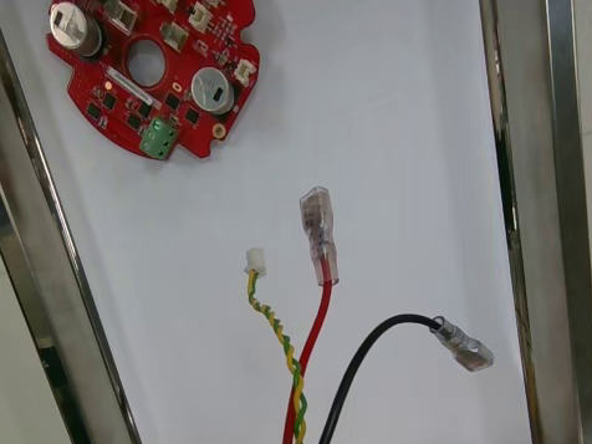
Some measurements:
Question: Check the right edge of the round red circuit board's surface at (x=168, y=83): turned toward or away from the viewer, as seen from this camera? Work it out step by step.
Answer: Normal (right, down, forward): x=-0.10, y=0.08, z=-0.99
Result: toward the viewer

